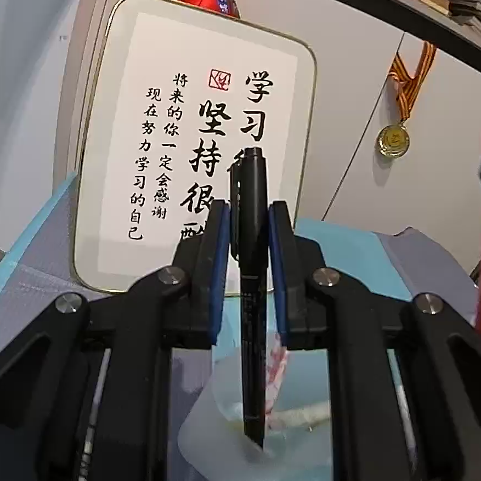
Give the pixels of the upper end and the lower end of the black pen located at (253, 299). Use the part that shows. (252, 147) and (255, 447)
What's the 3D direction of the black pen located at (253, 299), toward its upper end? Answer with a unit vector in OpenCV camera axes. (0.00, -1.00, 0.04)
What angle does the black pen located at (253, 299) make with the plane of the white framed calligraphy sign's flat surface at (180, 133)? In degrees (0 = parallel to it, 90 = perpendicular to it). 19 degrees
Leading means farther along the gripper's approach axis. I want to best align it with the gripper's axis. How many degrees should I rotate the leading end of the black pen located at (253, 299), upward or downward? turn it downward by 53 degrees
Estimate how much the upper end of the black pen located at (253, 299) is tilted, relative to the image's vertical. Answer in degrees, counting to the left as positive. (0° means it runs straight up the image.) 1
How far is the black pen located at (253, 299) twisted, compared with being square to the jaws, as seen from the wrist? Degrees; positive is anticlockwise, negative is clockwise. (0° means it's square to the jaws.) 1
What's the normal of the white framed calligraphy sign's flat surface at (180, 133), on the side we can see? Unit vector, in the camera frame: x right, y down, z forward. (0.40, 0.28, -0.87)
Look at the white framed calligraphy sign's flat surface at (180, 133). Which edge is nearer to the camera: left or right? the left edge
